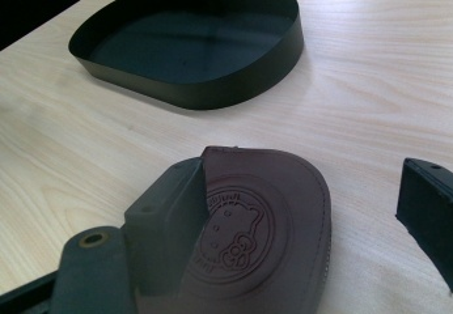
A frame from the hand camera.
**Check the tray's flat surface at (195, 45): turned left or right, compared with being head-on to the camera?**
left

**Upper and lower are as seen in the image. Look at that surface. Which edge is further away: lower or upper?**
upper

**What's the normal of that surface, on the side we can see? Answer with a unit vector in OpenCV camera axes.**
[-0.38, -0.57, -0.73]

